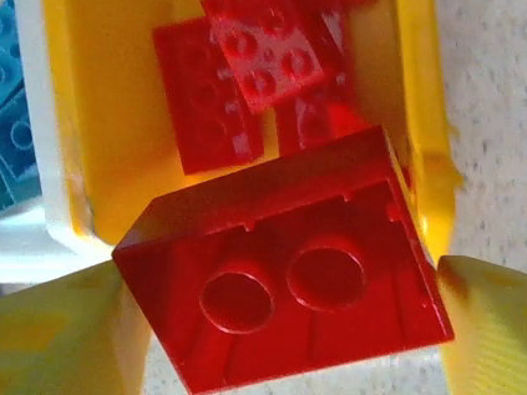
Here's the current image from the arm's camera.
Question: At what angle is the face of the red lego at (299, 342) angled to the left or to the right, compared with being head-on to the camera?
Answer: Left by 2°

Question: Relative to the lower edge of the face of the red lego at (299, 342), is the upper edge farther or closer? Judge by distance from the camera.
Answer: Closer

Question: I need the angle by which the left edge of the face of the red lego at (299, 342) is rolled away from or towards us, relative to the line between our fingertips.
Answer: Away by 3°

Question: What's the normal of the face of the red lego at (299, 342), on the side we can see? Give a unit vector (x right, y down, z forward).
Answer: (-0.10, 0.36, -0.93)

